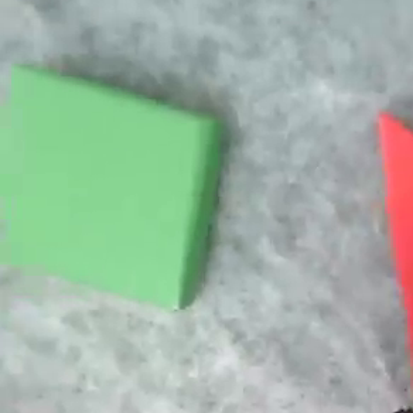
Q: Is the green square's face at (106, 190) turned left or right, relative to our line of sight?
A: Left
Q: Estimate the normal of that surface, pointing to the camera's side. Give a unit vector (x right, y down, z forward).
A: (-0.35, 0.11, -0.93)
